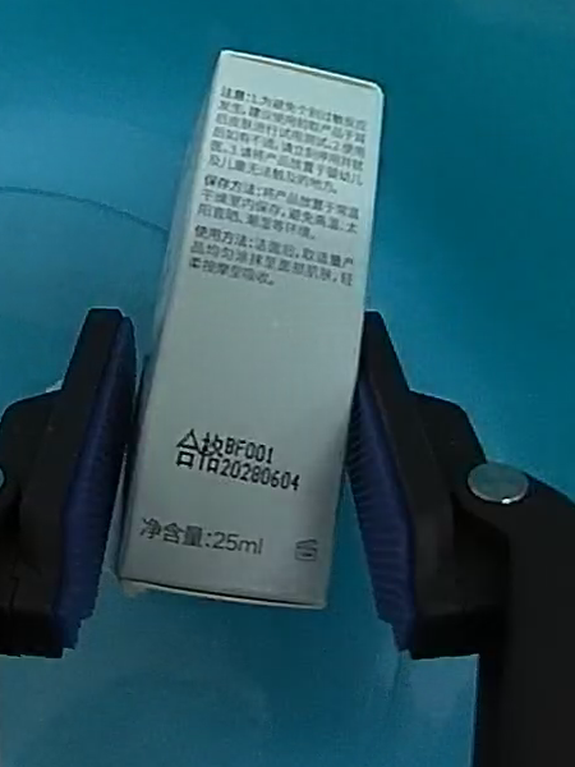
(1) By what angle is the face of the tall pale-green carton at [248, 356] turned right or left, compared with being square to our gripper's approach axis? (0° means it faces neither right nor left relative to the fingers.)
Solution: right by 9 degrees
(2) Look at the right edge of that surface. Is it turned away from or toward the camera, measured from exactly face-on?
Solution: away
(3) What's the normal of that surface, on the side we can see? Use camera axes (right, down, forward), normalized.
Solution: (0.20, -0.10, -0.97)
